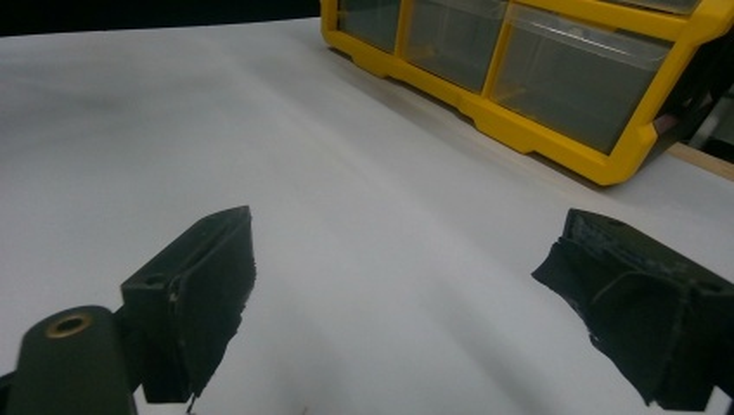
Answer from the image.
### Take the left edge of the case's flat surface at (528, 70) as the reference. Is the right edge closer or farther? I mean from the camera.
closer

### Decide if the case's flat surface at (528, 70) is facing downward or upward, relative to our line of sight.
down

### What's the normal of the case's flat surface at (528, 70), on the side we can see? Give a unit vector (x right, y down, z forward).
x=-0.79, y=0.37, z=-0.48

